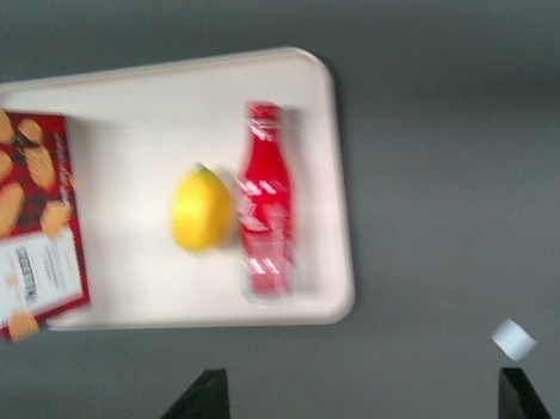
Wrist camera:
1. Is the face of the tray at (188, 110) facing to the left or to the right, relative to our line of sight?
to the left
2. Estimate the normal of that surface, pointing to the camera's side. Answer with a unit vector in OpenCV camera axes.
[-0.33, 0.13, -0.93]
